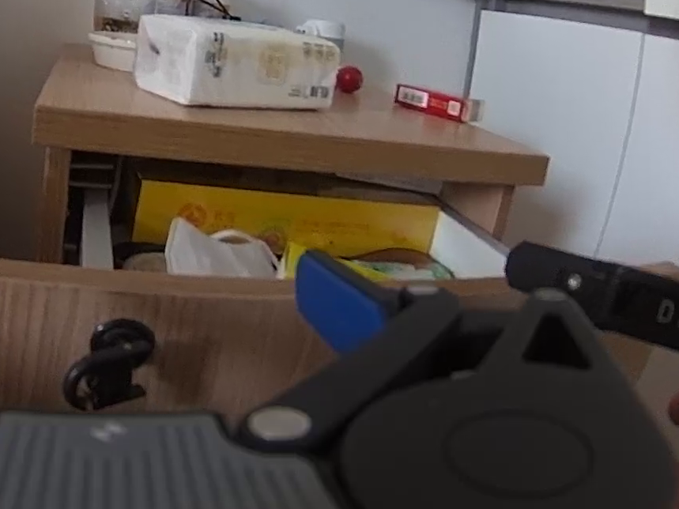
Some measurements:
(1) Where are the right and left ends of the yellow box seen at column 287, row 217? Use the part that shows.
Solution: column 436, row 234 and column 136, row 197
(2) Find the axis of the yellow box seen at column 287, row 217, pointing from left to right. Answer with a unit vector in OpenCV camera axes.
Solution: [0.83, 0.08, 0.55]
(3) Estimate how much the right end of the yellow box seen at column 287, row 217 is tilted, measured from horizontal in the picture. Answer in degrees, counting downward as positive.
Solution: 7
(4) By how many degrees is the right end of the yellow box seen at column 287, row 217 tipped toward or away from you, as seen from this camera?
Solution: away by 30°
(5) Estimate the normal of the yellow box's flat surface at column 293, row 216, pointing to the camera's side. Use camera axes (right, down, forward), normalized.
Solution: [0.49, 0.38, -0.79]
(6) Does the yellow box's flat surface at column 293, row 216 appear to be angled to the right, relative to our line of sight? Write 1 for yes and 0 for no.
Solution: 1
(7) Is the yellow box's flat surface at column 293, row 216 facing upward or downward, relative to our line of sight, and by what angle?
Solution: down by 21°
